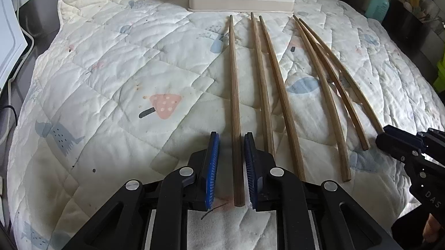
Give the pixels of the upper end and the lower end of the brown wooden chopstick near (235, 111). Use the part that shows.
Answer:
(230, 15) and (239, 206)
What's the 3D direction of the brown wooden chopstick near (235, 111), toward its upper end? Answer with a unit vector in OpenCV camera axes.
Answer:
[0.00, -0.88, 0.48]
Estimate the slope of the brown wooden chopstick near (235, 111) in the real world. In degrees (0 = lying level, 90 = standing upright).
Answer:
0°
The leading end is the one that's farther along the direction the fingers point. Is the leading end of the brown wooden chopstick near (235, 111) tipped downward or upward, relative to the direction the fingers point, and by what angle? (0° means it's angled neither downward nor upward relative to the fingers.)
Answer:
Upward by 35°
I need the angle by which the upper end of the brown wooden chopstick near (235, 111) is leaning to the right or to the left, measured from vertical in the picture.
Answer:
To the left by 2°
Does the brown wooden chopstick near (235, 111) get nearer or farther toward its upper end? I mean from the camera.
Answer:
Farther
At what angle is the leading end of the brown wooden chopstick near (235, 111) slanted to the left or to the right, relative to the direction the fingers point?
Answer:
To the left by 2°
